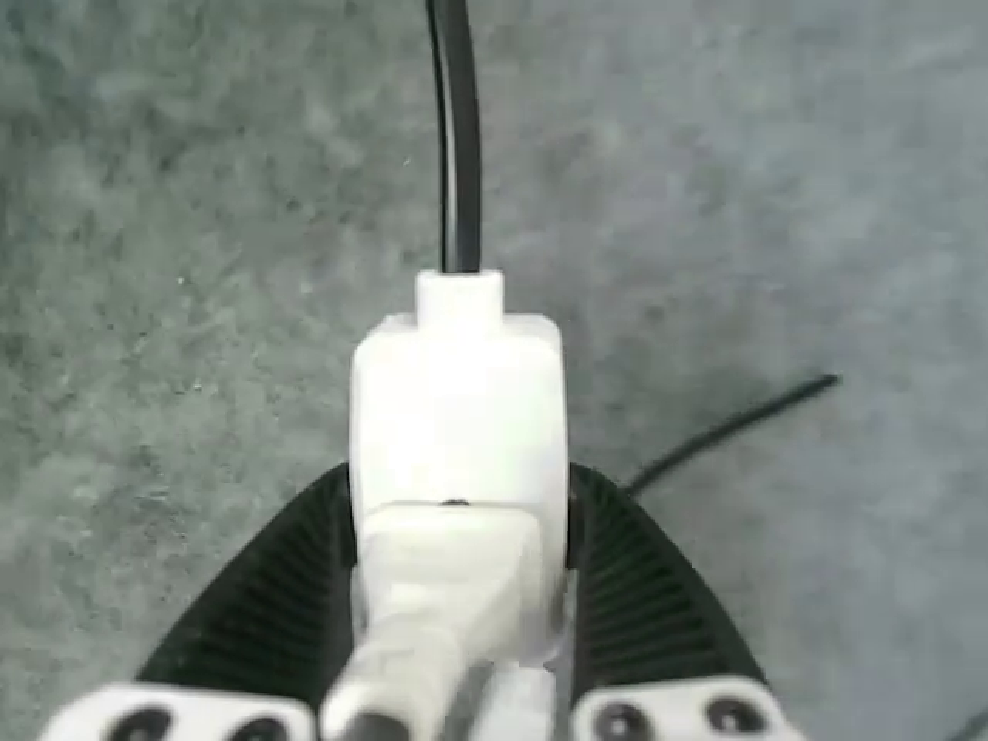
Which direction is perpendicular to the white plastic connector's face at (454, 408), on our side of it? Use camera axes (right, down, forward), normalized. x=0.02, y=0.15, z=-0.99
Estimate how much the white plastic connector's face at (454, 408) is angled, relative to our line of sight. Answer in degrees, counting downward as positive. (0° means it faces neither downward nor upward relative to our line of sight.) 11
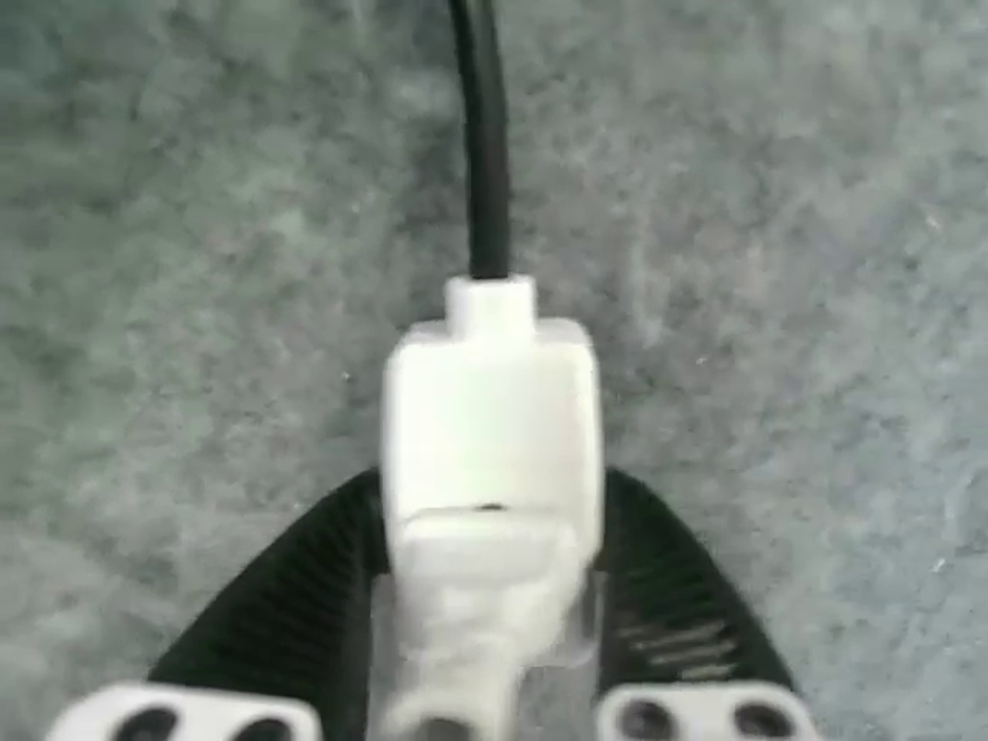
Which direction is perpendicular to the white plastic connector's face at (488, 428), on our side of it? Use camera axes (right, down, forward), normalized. x=-0.05, y=0.33, z=-0.94
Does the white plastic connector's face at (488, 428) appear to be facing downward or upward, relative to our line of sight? downward
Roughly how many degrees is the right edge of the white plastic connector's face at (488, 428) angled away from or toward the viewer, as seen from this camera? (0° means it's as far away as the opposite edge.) 3 deg toward the viewer
